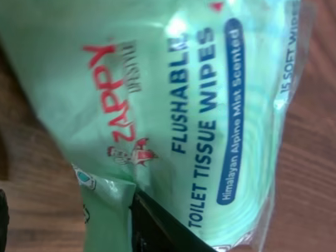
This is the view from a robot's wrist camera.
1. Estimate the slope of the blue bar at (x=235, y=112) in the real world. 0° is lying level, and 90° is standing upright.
15 degrees.
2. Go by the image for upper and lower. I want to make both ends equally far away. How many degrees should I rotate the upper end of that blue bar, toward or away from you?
Turn it away from me by 20 degrees.
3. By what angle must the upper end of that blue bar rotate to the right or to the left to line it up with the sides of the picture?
Turn it to the left by 2 degrees.
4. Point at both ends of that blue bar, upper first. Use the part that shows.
(x=238, y=18) and (x=231, y=206)
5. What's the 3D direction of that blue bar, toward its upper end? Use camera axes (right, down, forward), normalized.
x=-0.02, y=-0.93, z=-0.37
